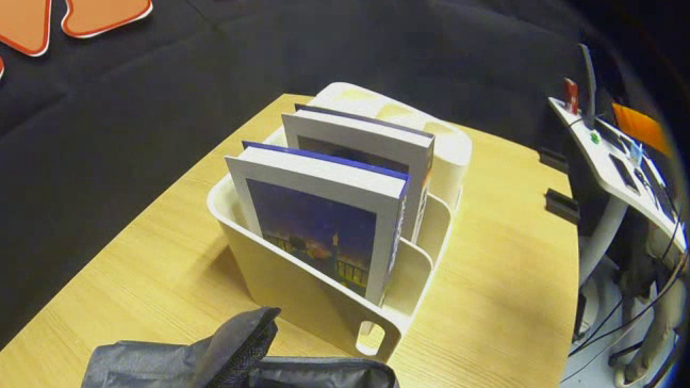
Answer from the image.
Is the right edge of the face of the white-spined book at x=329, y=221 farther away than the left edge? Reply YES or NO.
NO
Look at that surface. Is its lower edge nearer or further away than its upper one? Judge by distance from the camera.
further away
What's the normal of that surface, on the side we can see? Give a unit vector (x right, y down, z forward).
x=-0.39, y=0.56, z=-0.73
